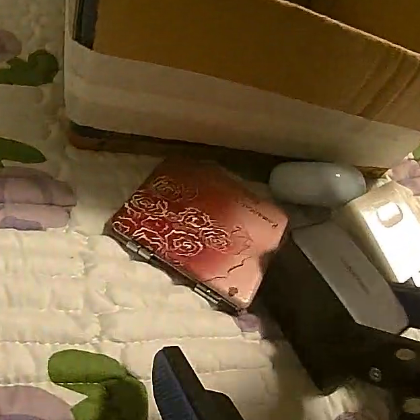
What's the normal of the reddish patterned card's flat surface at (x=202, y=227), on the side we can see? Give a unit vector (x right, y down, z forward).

x=0.29, y=-0.63, z=-0.72

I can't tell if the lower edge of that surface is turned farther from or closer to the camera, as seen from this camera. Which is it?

closer

